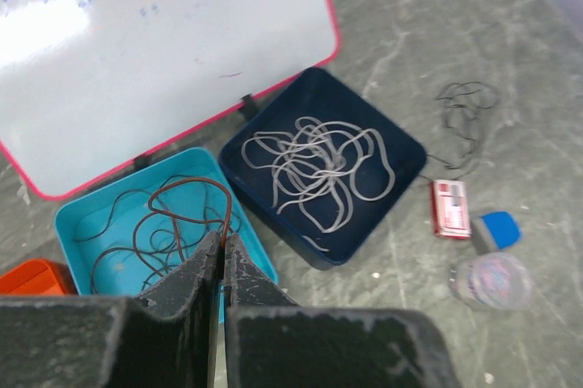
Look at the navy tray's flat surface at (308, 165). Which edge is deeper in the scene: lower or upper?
The upper edge

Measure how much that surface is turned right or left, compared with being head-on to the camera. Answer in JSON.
{"direction": "right", "degrees": 14}

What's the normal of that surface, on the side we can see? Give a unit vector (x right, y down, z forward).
x=0.18, y=-0.31, z=-0.94

